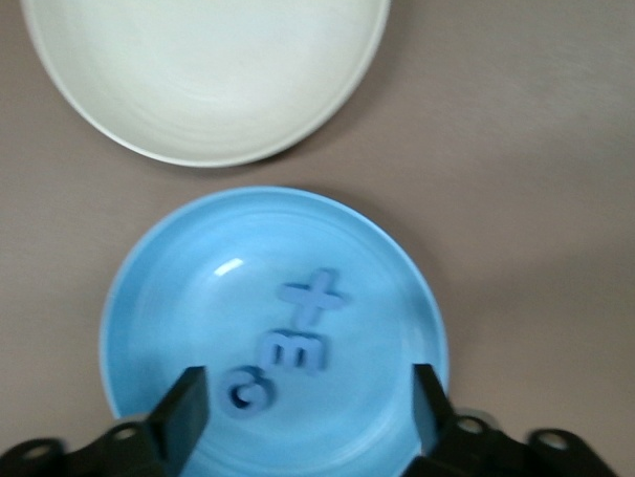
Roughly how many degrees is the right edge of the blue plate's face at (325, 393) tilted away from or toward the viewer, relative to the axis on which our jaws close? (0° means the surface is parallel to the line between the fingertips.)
Toward by 8 deg.
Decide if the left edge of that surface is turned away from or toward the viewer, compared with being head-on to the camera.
Away.
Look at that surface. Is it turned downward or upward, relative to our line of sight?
Down.
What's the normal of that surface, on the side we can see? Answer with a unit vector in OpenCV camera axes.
[-0.18, 0.09, -0.98]
